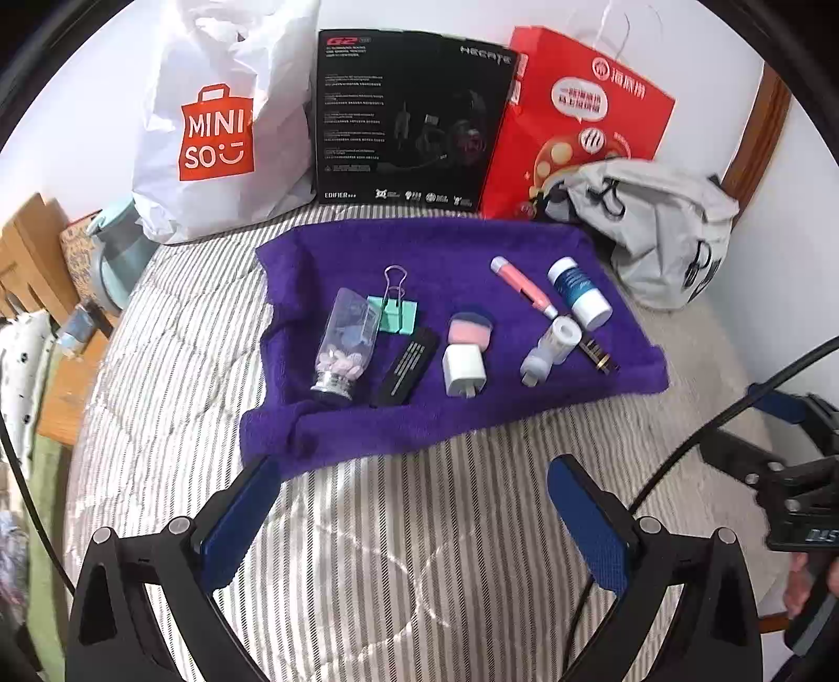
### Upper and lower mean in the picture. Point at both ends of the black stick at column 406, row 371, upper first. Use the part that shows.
column 432, row 330 and column 381, row 412

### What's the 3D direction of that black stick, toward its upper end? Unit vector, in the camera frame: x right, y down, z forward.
(0.44, -0.70, 0.56)

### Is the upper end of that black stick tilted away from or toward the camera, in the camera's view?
away

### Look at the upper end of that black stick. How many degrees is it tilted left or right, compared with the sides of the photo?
right by 32°

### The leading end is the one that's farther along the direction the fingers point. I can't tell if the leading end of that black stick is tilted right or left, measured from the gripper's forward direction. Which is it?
right

